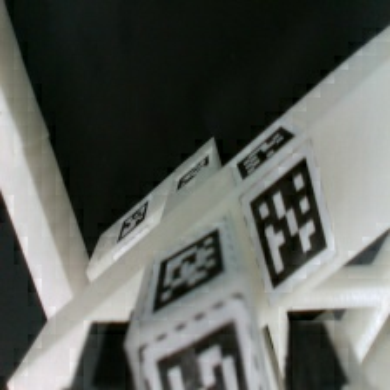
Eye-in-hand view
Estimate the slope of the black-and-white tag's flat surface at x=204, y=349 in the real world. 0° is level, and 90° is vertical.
1°.
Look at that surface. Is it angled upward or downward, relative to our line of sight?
Down.
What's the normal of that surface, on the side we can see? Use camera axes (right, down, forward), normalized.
[-0.02, 0.22, -0.98]
